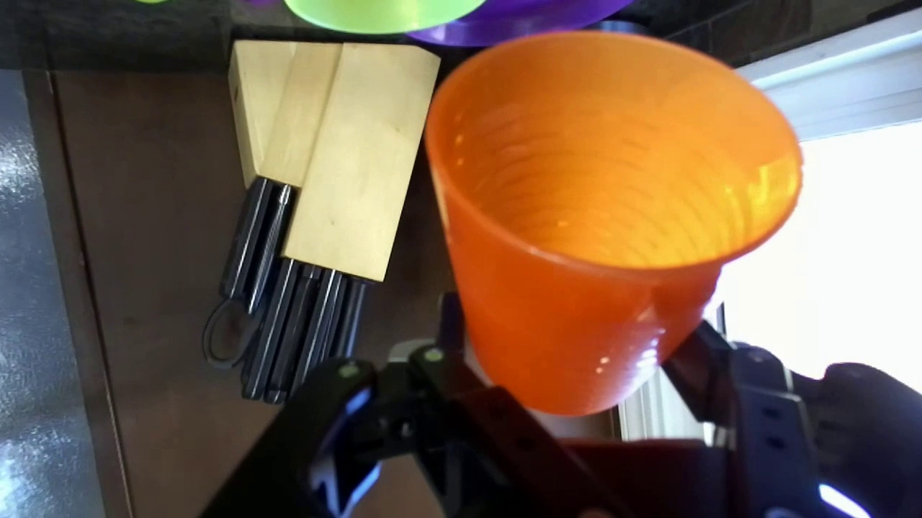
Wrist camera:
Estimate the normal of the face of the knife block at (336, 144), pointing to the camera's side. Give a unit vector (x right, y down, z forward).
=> x=0.39, y=-0.02, z=-0.92
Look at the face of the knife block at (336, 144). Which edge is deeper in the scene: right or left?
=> Right
